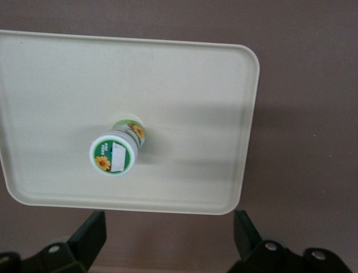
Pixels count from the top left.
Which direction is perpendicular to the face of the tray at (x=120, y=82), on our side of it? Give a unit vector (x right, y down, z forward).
x=-0.02, y=0.31, z=-0.95
